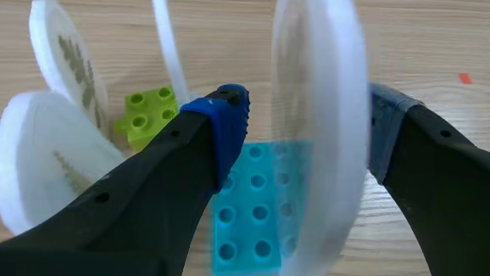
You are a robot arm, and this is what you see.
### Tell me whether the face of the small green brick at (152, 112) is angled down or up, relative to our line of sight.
Up.

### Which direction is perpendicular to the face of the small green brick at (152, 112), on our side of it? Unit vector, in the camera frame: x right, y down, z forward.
(0.02, -0.47, -0.88)

